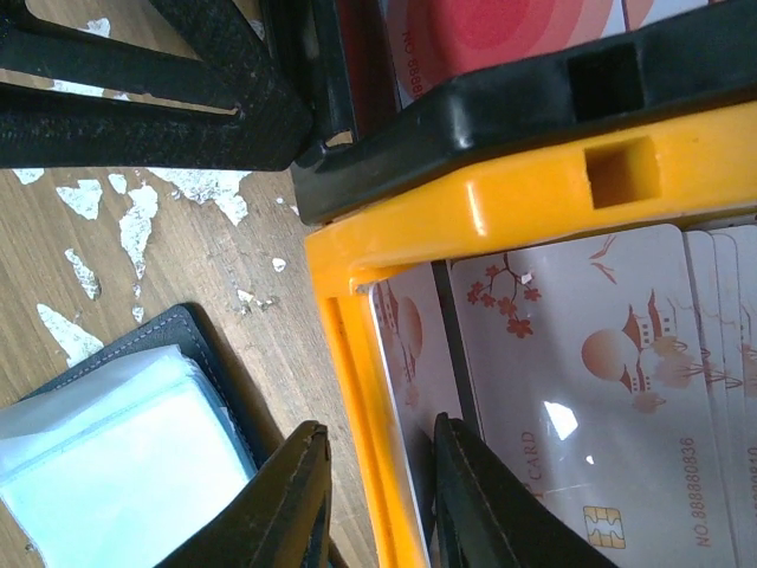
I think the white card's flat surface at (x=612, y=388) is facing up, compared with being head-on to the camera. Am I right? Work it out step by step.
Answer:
Normal (right, down, forward): (-0.22, 0.13, -0.97)
Result: no
